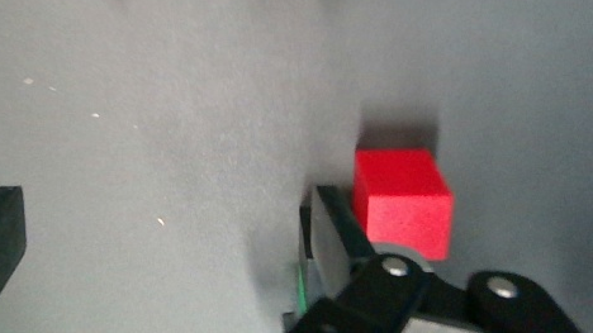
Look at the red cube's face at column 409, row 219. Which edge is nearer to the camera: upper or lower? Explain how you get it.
Normal (right, down, forward): x=-0.02, y=0.48, z=-0.88
Result: upper
